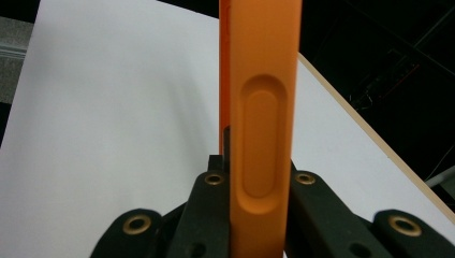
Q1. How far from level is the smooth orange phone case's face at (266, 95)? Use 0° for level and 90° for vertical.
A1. 66 degrees.

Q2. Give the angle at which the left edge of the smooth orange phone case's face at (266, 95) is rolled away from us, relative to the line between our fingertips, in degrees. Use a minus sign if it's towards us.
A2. -2

